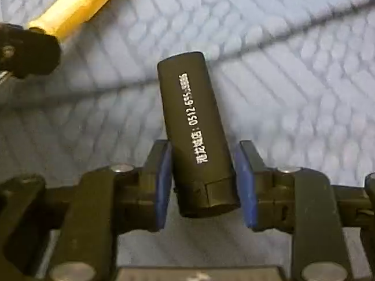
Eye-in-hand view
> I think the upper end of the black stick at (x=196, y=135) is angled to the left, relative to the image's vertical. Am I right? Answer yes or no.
yes
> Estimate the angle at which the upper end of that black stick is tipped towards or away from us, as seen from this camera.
29° away from us
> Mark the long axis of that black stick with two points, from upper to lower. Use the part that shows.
(x=182, y=53) and (x=211, y=216)
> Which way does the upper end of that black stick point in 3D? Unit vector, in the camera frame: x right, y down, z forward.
x=-0.14, y=-0.88, z=0.46
